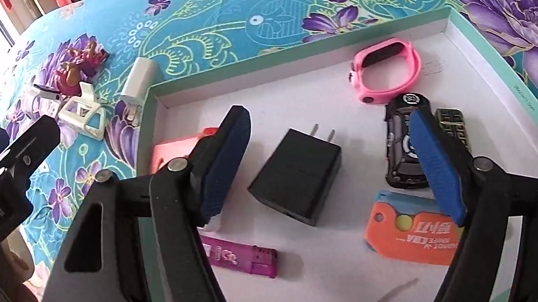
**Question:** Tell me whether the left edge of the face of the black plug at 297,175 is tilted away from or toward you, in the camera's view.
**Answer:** away from me

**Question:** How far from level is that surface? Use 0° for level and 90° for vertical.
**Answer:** 5 degrees

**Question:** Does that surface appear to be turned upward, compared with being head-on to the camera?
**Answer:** yes

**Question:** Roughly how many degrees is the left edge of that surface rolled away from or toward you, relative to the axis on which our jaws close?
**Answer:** 4 degrees away from me

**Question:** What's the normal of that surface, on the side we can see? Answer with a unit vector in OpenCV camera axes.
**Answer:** [-0.23, -0.44, -0.87]

